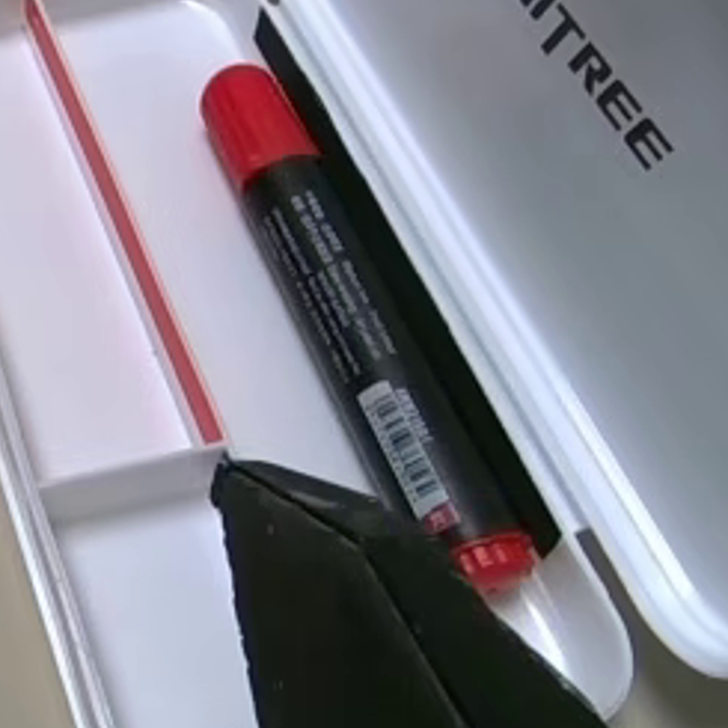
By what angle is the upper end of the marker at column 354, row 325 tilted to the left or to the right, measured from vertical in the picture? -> 28 degrees left.
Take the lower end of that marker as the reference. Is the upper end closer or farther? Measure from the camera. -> Farther.
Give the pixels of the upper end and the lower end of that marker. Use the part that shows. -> column 220, row 73 and column 493, row 592
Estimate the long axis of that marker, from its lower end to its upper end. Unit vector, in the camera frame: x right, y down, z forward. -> [-0.39, -0.81, 0.44]
